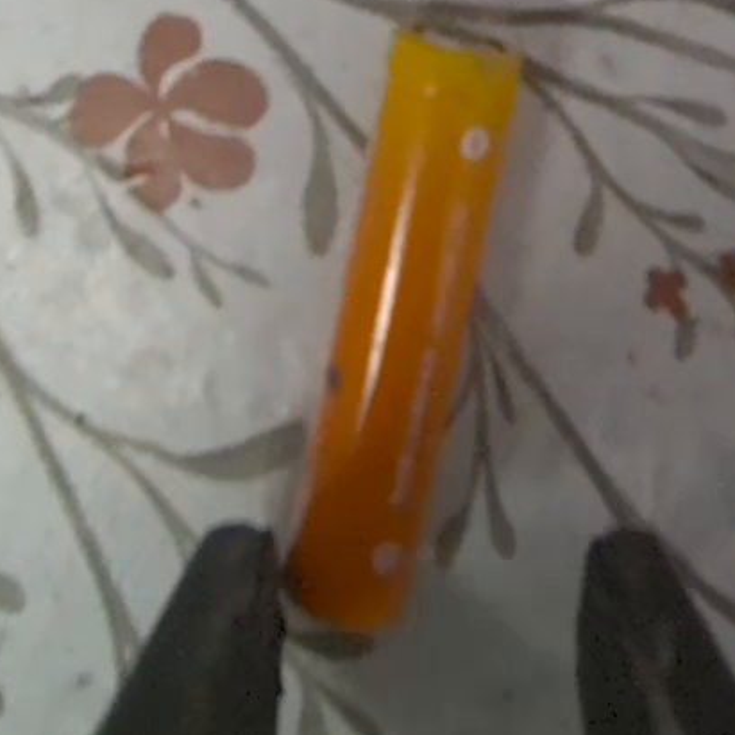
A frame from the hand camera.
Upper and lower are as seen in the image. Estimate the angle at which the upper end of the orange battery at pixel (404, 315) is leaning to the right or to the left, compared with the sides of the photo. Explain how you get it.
Ends: upper (456, 39); lower (345, 628)
Result: 11 degrees right.
